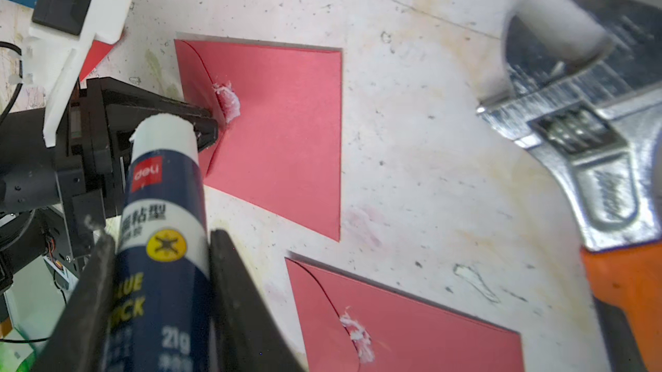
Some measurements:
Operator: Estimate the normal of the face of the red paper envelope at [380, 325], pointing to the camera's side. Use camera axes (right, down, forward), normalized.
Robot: (-0.33, 0.51, -0.79)
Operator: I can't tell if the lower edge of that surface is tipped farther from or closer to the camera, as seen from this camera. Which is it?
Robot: farther from the camera
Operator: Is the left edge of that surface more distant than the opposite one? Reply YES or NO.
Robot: YES
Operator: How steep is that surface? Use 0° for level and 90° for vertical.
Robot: 1 degree
